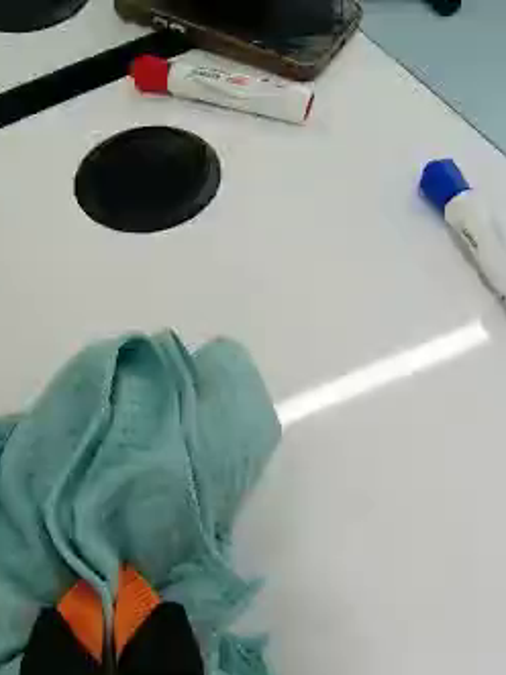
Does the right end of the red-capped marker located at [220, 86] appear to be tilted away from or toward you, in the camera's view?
toward
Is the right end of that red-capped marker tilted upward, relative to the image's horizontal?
nope
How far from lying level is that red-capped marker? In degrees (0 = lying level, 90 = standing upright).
1 deg
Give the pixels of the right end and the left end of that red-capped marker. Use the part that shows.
[312, 104] and [129, 69]
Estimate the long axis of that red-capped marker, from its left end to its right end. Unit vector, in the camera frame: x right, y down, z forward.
[0.93, 0.34, -0.11]
